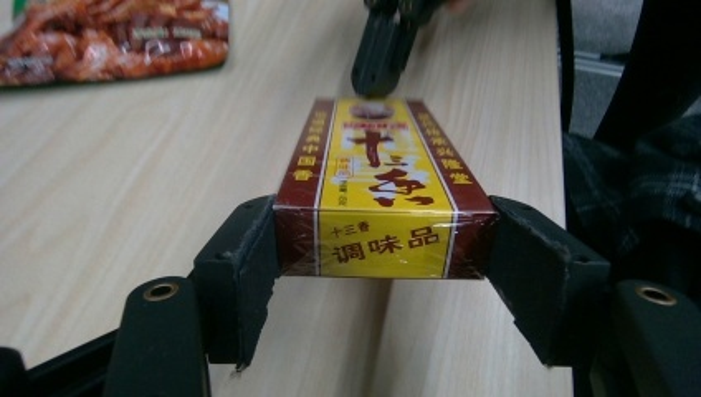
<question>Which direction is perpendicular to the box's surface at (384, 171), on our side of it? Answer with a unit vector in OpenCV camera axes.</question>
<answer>x=0.01, y=-0.83, z=-0.55</answer>
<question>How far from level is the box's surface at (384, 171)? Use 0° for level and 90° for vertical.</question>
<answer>26 degrees</answer>
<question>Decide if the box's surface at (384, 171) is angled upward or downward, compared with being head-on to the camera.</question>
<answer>up</answer>
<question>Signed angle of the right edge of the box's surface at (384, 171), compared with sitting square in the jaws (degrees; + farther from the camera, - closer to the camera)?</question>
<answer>1</answer>
